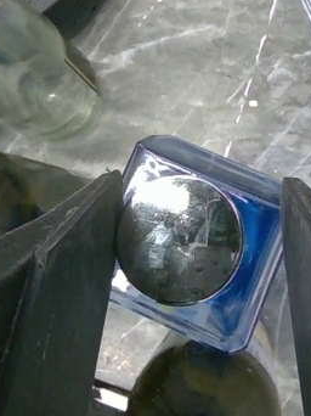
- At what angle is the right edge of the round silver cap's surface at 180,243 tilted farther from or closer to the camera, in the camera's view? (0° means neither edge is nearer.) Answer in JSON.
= {"direction": "closer", "degrees": 4}
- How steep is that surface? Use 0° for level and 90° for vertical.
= 4°
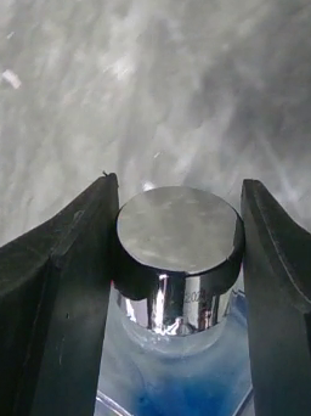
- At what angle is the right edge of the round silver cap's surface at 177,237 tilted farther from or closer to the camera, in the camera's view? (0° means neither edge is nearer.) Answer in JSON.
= {"direction": "farther", "degrees": 2}
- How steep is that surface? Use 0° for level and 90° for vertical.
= 84°
